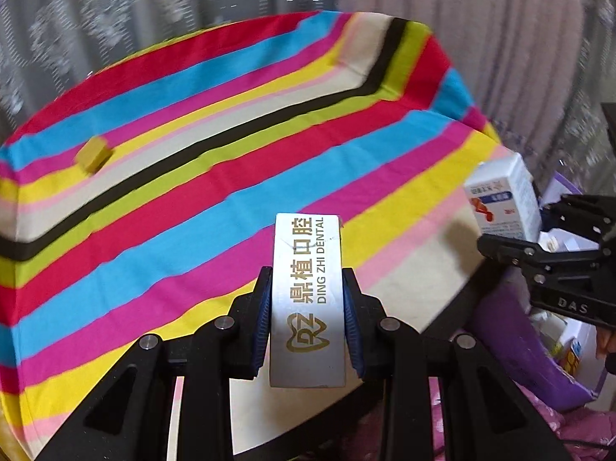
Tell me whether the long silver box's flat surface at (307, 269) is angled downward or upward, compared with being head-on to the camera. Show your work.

Normal (right, down, forward): (0.02, -0.49, -0.87)
Result: up

